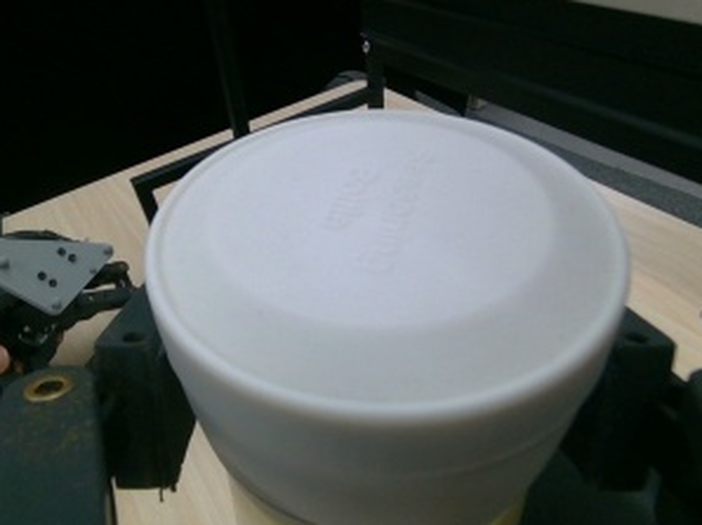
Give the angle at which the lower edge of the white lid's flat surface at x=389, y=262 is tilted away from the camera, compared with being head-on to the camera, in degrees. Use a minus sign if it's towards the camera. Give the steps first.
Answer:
Normal (right, down, forward): x=0.02, y=-0.71, z=-0.71
Result: -45
